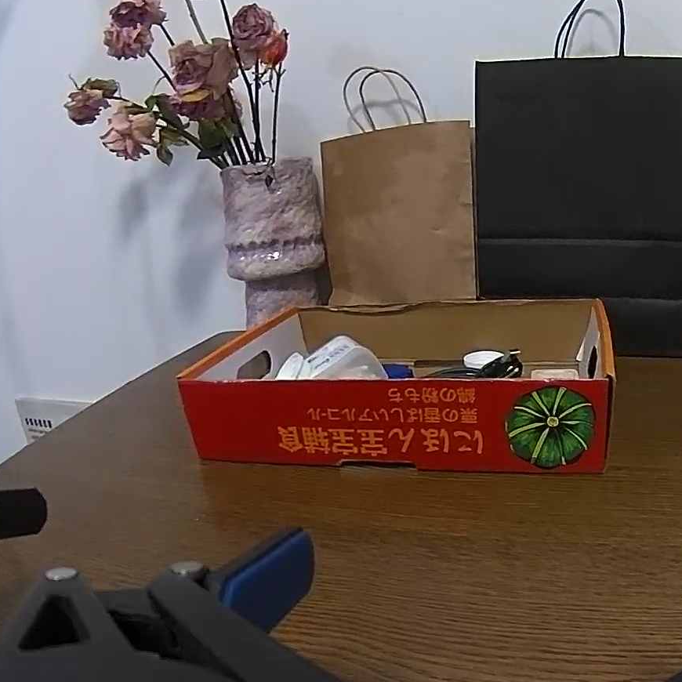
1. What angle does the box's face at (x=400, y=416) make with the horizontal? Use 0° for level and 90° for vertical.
88 degrees
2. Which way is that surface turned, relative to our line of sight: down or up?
Down
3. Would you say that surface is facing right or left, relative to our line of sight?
Left
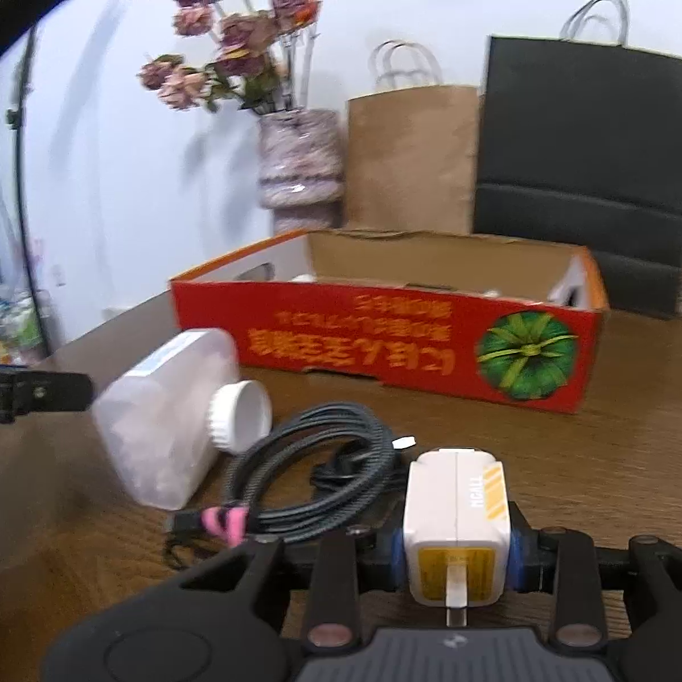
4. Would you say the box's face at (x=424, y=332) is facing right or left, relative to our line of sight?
Left
